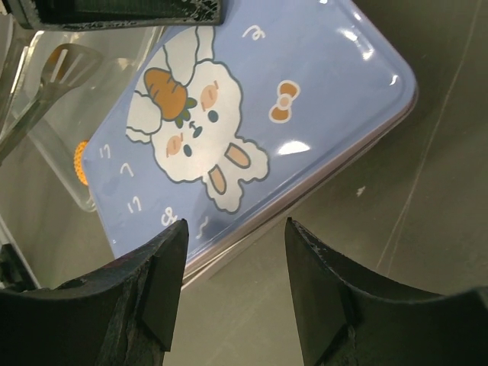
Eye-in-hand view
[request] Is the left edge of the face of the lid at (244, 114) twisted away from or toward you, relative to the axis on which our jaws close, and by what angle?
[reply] away from me by 32°
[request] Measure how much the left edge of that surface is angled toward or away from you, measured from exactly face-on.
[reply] away from me by 32°
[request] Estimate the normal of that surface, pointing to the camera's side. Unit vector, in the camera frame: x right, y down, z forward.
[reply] [-0.52, 0.07, -0.85]
